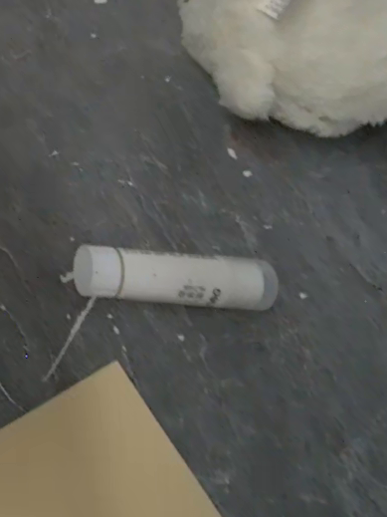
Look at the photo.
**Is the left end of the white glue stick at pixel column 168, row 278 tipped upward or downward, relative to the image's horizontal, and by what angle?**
up by 5°

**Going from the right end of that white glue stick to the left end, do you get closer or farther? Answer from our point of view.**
closer

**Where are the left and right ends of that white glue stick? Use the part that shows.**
column 73, row 269 and column 278, row 288

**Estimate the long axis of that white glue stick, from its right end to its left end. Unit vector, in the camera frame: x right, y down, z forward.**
[-0.86, -0.05, -0.50]

